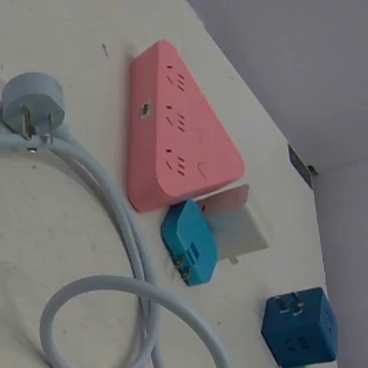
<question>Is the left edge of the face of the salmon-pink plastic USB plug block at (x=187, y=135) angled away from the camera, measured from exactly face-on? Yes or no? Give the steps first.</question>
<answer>Normal (right, down, forward): [0.76, -0.38, -0.53]
Result: No</answer>
